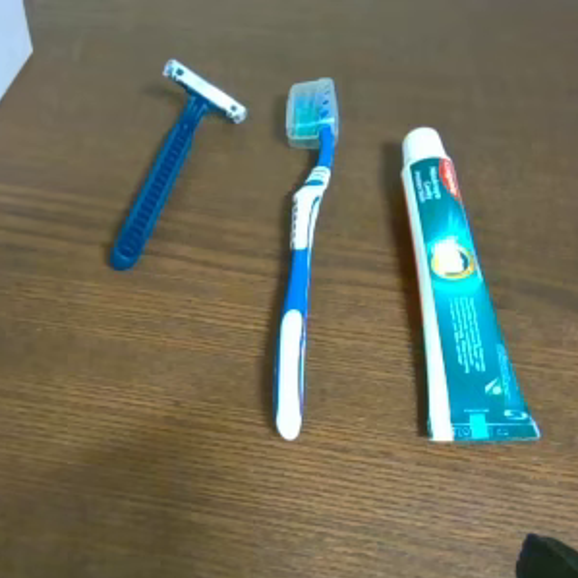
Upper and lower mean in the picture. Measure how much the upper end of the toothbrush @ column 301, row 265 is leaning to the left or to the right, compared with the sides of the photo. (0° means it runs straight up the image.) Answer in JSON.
{"direction": "right", "degrees": 6}

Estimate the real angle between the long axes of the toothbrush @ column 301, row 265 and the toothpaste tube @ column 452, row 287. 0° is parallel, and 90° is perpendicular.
11 deg

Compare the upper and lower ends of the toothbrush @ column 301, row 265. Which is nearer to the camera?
the lower end

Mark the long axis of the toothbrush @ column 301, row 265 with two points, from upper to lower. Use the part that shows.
column 322, row 78 and column 281, row 439

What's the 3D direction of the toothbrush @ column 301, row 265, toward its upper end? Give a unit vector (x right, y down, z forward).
(0.09, -0.76, 0.64)

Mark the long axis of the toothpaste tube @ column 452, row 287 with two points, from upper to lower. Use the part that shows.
column 415, row 129 and column 487, row 445

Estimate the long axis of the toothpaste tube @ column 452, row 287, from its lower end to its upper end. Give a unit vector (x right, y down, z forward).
(-0.07, -0.83, 0.55)

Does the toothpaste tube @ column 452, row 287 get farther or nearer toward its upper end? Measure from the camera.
farther

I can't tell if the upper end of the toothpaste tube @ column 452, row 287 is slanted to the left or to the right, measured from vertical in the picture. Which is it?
left

